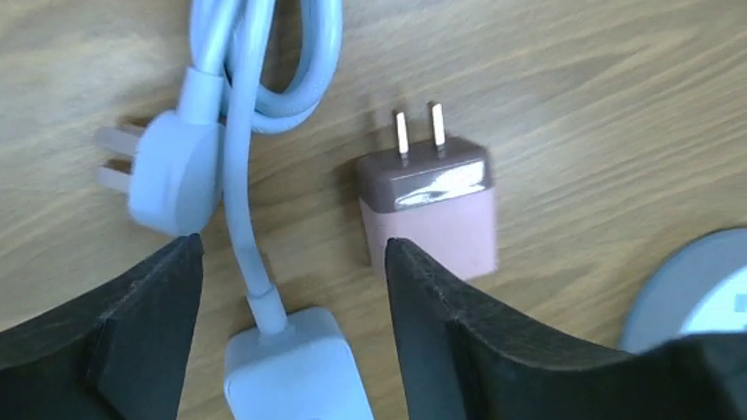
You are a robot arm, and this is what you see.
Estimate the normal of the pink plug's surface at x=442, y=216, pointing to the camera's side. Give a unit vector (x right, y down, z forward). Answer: x=0.30, y=0.32, z=-0.90
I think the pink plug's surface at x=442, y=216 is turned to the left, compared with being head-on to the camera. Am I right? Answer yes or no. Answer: No.
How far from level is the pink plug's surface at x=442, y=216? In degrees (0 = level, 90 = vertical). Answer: 2 degrees.
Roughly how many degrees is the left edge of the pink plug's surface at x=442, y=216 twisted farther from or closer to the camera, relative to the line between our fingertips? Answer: Closer by 12 degrees.
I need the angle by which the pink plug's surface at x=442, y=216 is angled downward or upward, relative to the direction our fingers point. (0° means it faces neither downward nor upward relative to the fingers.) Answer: Up by 34 degrees.
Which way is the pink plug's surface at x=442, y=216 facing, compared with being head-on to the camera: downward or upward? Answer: Down.
